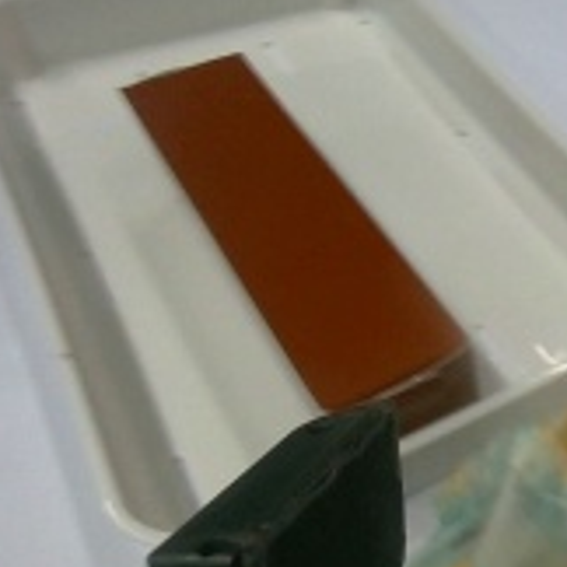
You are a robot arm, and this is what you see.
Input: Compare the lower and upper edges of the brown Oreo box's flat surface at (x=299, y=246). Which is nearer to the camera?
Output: The lower edge.
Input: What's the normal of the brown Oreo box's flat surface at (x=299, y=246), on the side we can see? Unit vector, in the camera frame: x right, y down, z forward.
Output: x=-0.27, y=-0.67, z=-0.69
